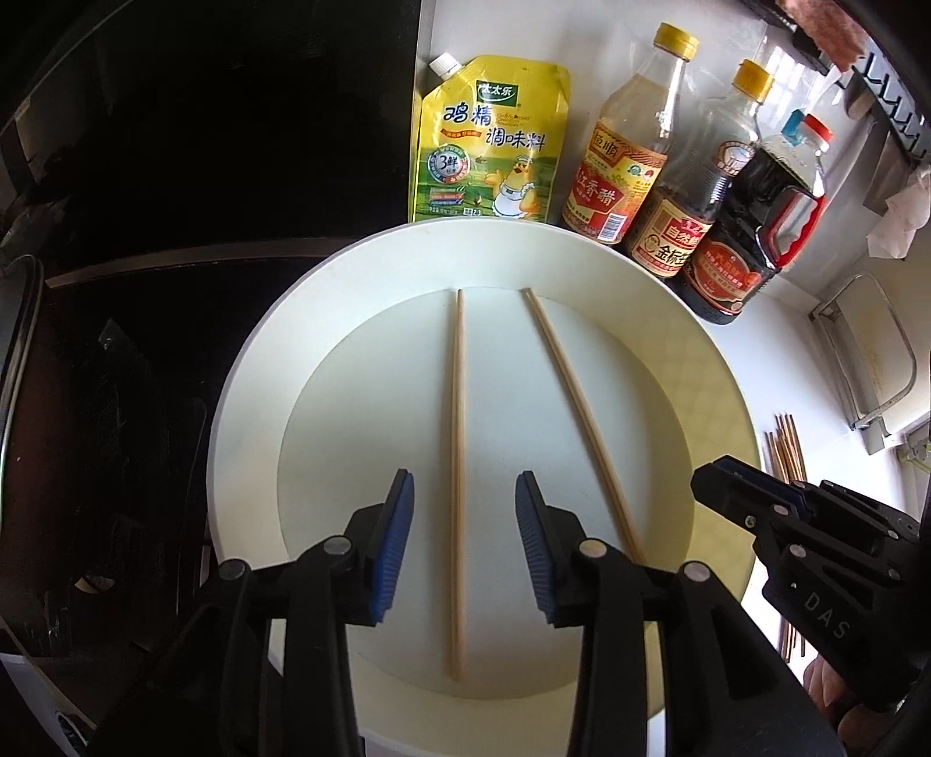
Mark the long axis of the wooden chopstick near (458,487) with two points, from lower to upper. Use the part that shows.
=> (457,681) and (459,289)
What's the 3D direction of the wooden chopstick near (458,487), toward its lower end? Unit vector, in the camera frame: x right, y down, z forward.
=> x=0.00, y=0.88, z=-0.47
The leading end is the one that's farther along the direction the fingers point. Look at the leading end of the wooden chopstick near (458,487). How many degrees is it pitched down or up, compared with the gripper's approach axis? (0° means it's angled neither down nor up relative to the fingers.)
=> up by 48 deg
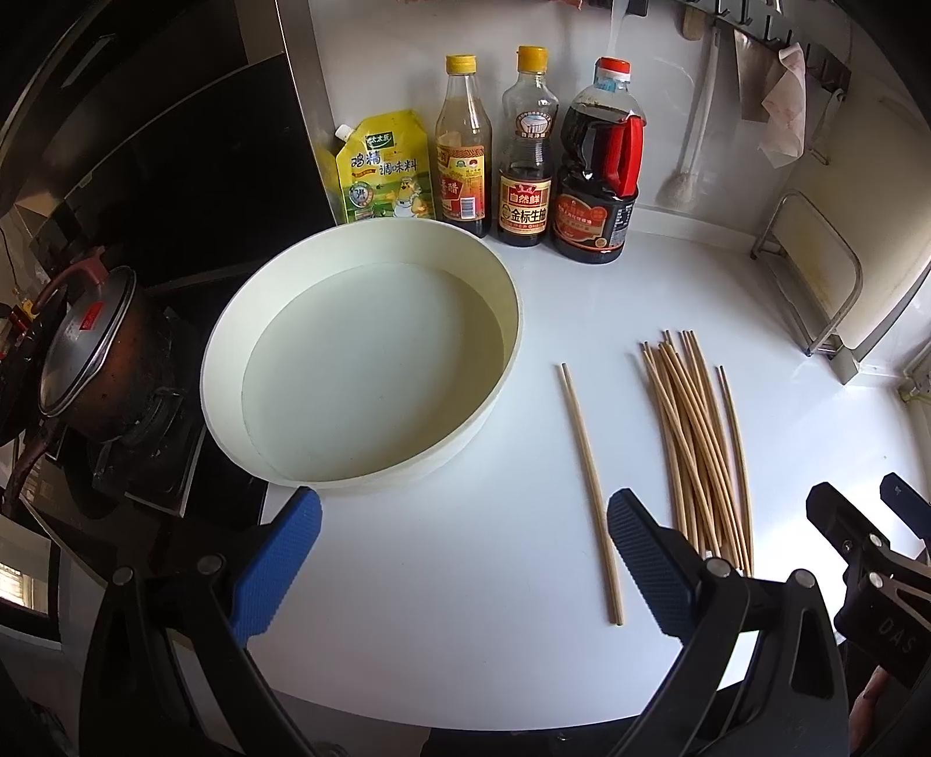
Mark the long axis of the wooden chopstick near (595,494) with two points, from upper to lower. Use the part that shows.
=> (562,363) and (618,626)
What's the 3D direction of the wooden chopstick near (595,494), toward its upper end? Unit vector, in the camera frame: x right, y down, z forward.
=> x=-0.10, y=-0.83, z=0.54
